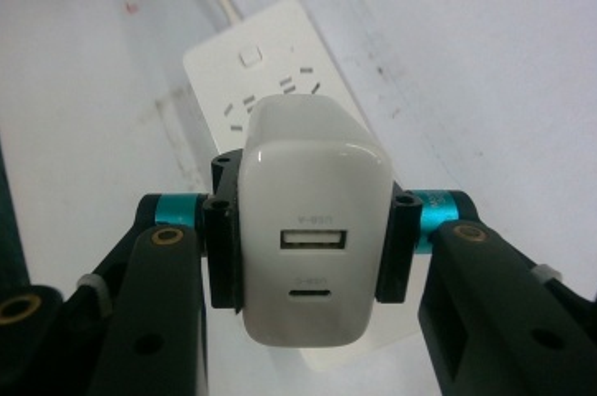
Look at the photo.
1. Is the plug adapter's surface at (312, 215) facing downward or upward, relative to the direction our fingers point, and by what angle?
Downward by 6 degrees.
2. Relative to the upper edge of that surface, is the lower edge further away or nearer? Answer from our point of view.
Further away.
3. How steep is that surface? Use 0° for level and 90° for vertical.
35 degrees.
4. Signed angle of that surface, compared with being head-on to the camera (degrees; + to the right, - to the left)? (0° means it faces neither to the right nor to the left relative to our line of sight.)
6
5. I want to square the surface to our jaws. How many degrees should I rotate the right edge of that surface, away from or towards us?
Turn it away from us by 1 degree.
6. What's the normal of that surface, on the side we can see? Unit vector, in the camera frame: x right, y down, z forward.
[0.06, 0.40, -0.91]
